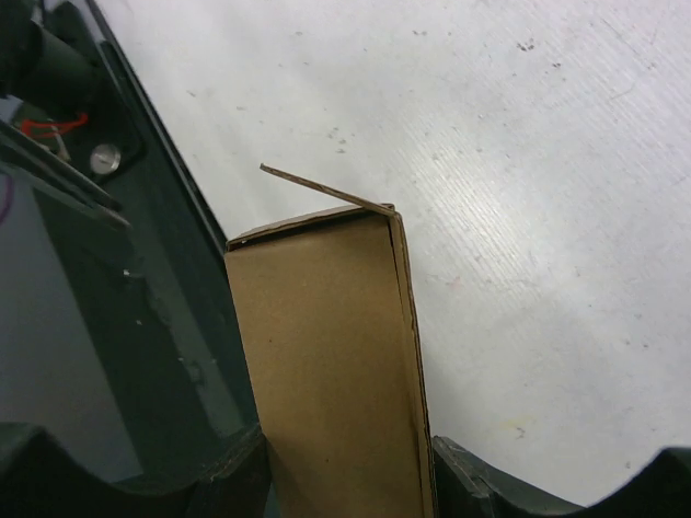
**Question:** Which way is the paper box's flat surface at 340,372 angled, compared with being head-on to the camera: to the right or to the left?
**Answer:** To the left.

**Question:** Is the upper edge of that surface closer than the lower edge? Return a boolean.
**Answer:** True

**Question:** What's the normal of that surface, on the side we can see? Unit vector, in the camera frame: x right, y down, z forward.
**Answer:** x=-0.24, y=0.14, z=-0.96

